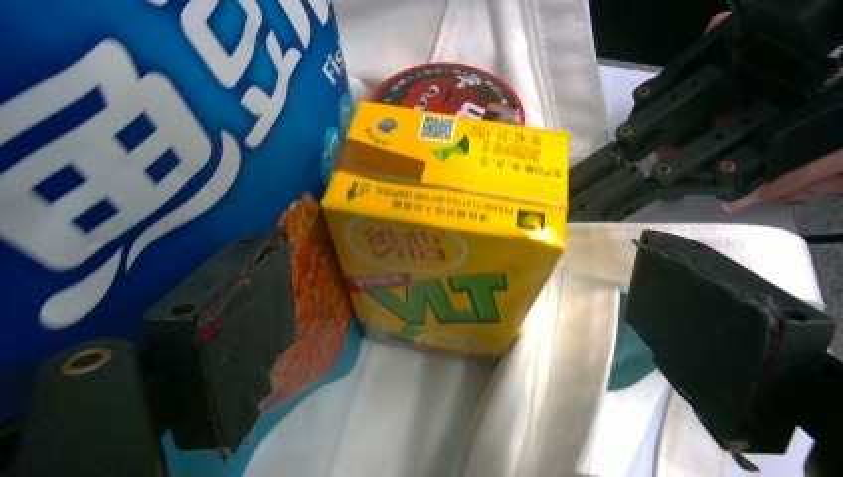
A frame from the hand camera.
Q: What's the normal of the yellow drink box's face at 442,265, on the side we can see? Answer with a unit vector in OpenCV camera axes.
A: (-0.19, 0.82, -0.54)
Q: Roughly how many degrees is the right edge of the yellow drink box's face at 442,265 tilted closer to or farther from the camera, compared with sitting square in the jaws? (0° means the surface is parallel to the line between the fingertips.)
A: Closer to the camera by 11 degrees
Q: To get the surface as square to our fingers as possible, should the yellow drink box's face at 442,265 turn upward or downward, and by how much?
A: Turn it upward by 39 degrees
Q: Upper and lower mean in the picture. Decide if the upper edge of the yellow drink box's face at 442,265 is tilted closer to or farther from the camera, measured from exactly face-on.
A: Closer to the camera
